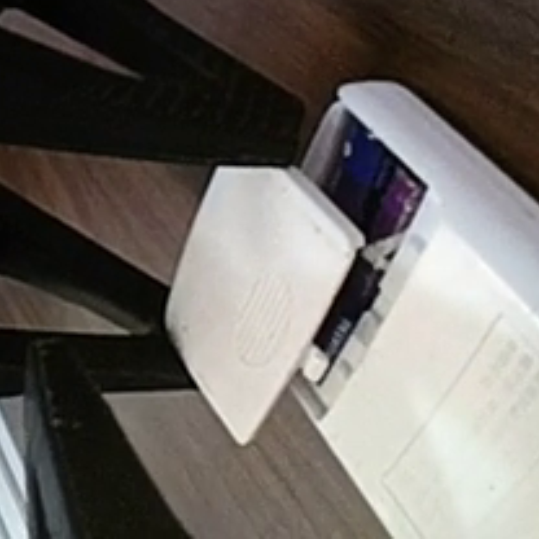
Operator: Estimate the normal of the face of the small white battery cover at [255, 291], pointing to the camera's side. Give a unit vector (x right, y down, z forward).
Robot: x=-0.77, y=0.16, z=-0.62
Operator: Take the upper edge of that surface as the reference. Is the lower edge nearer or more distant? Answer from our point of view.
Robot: more distant
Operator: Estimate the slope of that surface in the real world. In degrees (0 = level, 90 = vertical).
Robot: 2 deg
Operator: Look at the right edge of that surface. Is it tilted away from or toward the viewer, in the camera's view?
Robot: toward
